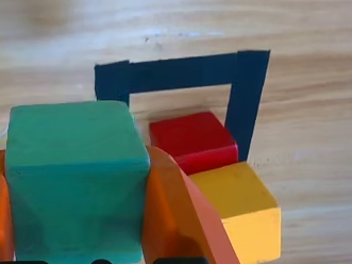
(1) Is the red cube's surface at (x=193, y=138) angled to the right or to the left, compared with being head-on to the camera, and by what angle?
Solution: 6 degrees left
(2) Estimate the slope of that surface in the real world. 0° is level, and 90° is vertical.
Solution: 89 degrees
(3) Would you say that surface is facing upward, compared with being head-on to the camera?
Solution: yes
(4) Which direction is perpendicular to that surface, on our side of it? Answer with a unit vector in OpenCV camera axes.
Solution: [-0.08, -0.83, -0.54]
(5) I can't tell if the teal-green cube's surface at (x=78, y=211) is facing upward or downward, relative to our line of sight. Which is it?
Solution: down
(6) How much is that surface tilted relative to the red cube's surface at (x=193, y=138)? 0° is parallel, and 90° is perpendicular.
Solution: 84 degrees
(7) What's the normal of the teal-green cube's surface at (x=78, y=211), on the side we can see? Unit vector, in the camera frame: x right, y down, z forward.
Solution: [0.27, 0.42, -0.87]
